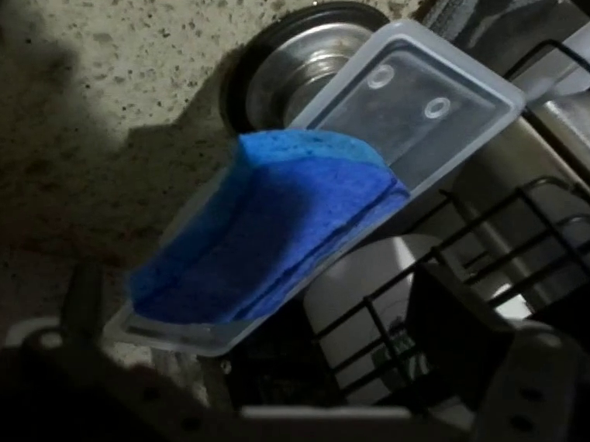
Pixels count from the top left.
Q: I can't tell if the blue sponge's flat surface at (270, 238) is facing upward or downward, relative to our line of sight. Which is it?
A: Down.
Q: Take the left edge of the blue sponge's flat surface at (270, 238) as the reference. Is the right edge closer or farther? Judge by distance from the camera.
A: Farther.
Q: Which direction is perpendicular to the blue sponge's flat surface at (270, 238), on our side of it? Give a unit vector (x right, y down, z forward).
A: (0.38, 0.77, -0.51)
